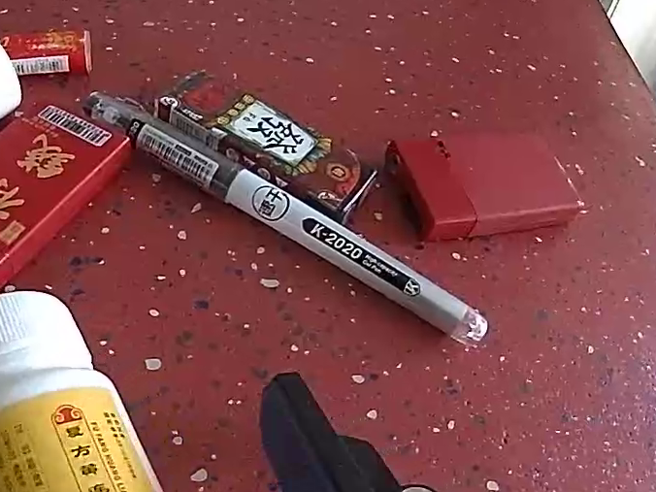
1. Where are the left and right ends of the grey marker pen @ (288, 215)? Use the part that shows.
(86, 100) and (482, 340)
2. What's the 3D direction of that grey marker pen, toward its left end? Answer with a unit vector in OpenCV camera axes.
(-0.85, -0.52, 0.07)
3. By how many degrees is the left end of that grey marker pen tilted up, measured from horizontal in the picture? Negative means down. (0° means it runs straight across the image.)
31
